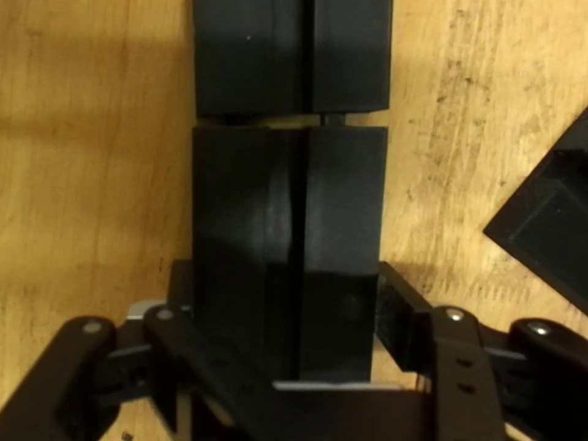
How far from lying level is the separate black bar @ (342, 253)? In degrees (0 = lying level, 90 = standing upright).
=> 2 degrees.
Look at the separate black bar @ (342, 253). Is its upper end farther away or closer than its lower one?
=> Closer.
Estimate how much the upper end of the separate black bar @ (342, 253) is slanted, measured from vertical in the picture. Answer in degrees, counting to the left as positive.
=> -3
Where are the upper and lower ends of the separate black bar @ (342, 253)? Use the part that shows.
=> (348, 126) and (335, 384)
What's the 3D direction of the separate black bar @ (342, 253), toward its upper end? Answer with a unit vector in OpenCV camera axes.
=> [0.03, -0.98, -0.18]
